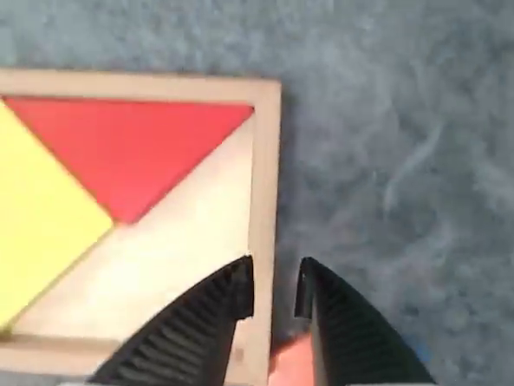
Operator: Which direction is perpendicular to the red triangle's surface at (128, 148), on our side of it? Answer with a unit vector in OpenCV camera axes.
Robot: x=-0.05, y=0.04, z=-1.00
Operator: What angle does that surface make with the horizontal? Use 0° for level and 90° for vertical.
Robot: 1 degree
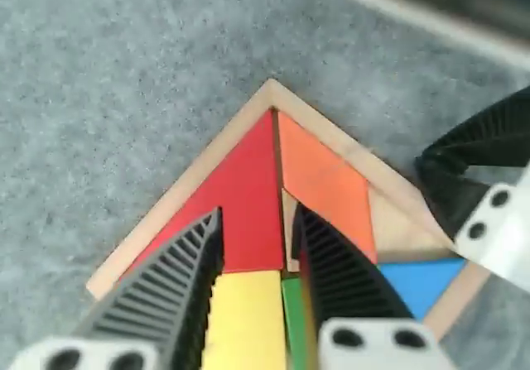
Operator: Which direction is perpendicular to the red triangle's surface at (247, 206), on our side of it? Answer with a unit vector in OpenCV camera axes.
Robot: x=-0.11, y=-0.17, z=-0.98
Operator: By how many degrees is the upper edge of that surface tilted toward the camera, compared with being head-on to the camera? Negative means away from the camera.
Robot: -7
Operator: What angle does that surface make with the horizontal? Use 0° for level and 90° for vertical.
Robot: 2 degrees
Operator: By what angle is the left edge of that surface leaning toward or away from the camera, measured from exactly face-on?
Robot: Away by 9 degrees
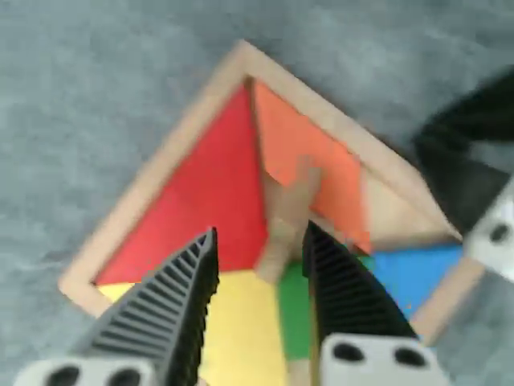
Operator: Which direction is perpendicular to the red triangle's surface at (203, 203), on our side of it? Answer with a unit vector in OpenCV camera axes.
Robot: x=-0.09, y=-0.02, z=-1.00
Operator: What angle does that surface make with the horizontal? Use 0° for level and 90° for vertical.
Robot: 1 degree
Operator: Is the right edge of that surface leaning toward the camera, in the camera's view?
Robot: Yes
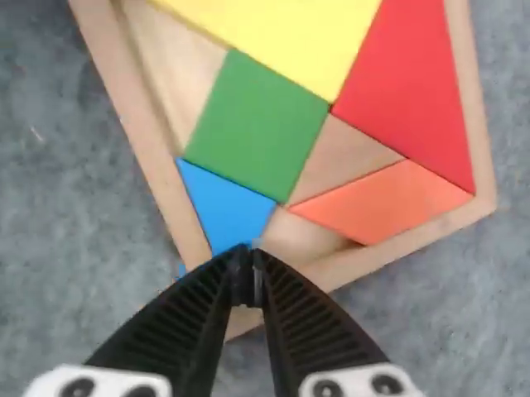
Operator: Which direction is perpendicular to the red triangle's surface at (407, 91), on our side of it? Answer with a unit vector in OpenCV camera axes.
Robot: x=0.27, y=0.16, z=-0.95
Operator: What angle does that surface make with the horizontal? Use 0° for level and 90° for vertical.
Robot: 0 degrees
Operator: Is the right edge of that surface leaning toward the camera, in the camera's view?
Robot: No
